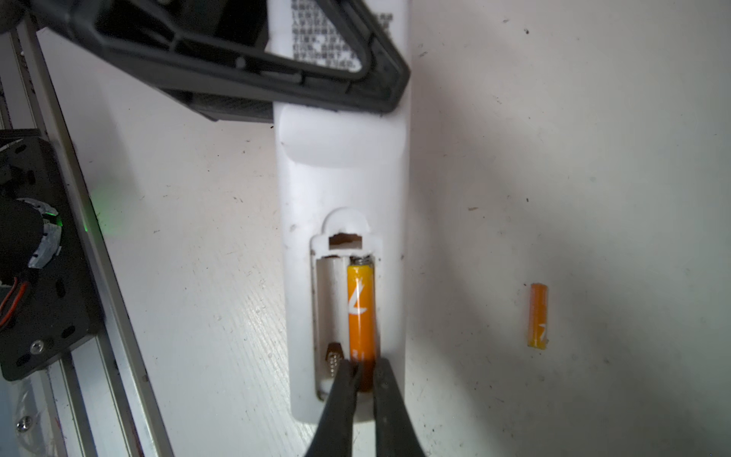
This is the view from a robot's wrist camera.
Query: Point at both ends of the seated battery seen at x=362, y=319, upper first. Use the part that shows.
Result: x=358, y=257 and x=367, y=392
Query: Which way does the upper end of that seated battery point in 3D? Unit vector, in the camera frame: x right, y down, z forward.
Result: x=-0.07, y=-1.00, z=-0.07
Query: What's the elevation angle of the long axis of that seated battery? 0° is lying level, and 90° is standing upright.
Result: 19 degrees
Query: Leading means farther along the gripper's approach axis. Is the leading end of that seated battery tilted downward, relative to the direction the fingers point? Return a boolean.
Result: false
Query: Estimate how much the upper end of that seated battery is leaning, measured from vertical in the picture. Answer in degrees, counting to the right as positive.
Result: -4
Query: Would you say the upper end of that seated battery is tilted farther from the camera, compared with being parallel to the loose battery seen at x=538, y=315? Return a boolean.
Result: false
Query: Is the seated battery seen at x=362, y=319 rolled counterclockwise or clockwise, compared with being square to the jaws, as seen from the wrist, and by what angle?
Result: 4 degrees CCW
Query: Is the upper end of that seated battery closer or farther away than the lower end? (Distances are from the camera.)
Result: closer
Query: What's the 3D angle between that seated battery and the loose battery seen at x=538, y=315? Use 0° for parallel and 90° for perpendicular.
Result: 26 degrees
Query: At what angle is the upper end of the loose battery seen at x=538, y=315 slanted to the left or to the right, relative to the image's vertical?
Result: 1 degree left
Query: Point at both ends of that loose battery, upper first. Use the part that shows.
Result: x=538, y=283 and x=538, y=349
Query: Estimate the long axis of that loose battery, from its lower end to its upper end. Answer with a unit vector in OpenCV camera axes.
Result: x=0.19, y=-0.94, z=0.28
